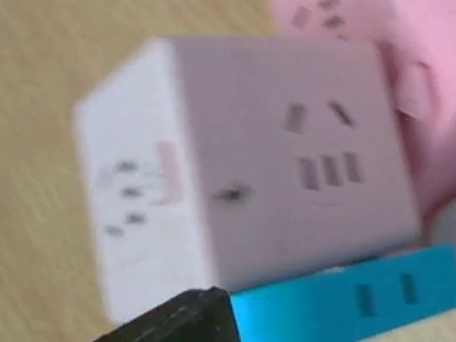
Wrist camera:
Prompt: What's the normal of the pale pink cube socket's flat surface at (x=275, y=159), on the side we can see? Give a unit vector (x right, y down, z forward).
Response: x=0.41, y=-0.21, z=-0.89

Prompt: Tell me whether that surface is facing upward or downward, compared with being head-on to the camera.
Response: Upward

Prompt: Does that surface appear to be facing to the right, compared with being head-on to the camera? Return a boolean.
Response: True

